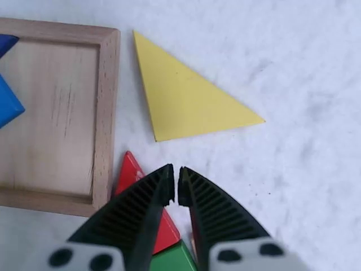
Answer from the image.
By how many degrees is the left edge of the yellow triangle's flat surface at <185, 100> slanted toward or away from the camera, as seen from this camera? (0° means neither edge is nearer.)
0 deg

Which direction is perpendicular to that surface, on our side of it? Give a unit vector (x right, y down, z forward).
[-0.03, 0.12, -0.99]

